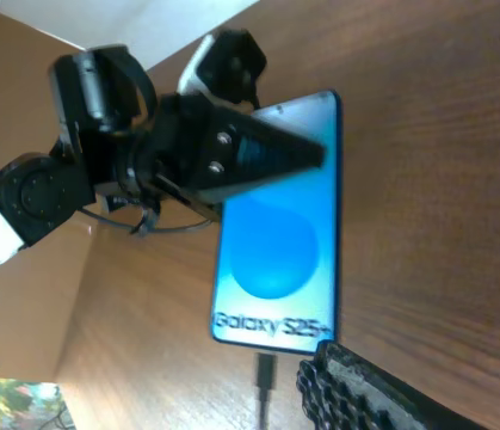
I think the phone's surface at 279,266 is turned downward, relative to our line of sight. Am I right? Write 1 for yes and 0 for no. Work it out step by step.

Normal (right, down, forward): (-0.47, -0.32, -0.83)
Result: 0

